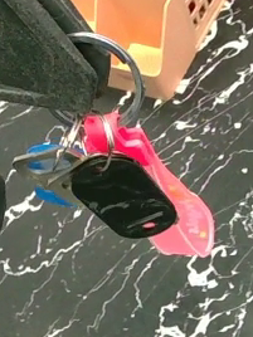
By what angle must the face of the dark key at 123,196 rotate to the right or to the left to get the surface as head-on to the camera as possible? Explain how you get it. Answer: Normal (right, down, forward): (0.10, 0.62, -0.78)
Result: turn it 7° left
